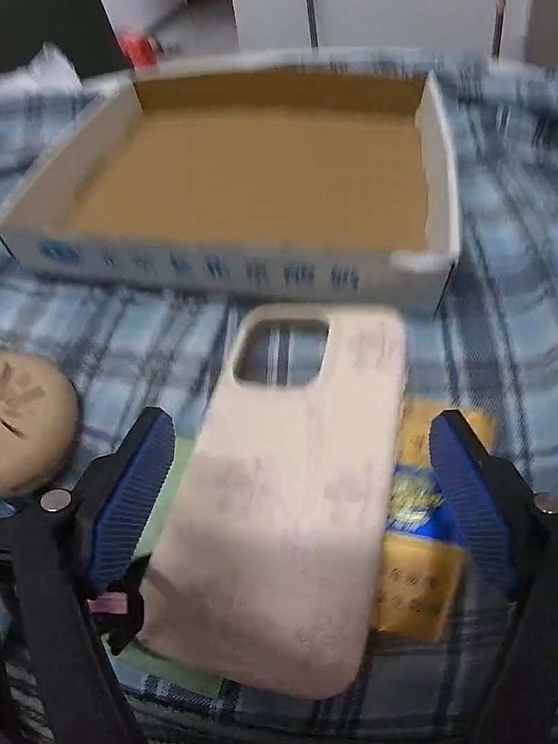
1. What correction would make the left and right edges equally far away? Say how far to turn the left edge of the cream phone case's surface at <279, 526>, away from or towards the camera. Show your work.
Normal (right, down, forward): x=-0.19, y=-0.54, z=-0.82
Result: turn it towards the camera by 11 deg
